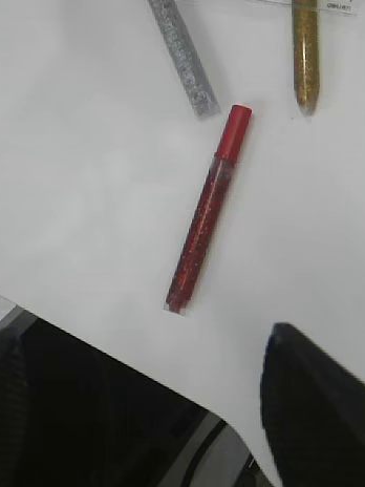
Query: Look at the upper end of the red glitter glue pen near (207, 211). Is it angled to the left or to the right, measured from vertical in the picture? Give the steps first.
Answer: Ends: upper (242, 106); lower (174, 312)
Result: right
